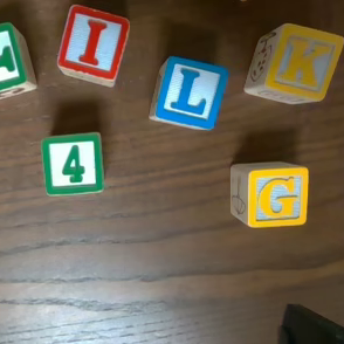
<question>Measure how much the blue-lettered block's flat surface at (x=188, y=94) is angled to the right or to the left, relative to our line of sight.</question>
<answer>11 degrees right.</answer>
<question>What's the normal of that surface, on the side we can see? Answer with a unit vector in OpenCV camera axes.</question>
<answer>[0.15, 0.10, -0.98]</answer>
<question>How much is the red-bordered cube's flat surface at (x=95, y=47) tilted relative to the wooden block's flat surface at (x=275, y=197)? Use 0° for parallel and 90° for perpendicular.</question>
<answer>1 degree.</answer>
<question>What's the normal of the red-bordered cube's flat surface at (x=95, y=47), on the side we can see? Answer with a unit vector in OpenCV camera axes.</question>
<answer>[0.16, 0.12, -0.98]</answer>
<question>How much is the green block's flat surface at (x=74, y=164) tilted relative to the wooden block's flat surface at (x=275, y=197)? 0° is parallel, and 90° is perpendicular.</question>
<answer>2 degrees.</answer>
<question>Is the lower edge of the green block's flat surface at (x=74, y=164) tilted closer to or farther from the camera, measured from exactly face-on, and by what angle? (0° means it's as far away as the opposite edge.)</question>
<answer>5 degrees farther.</answer>
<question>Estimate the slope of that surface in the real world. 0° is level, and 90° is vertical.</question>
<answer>0 degrees.</answer>
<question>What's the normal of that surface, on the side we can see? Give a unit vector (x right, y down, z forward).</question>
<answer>[0.17, 0.12, -0.98]</answer>
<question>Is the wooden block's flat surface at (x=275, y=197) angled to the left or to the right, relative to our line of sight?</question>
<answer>Right.</answer>
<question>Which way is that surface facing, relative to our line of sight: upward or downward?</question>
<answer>Down.</answer>
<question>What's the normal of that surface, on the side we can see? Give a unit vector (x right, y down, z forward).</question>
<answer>[0.14, 0.11, -0.98]</answer>
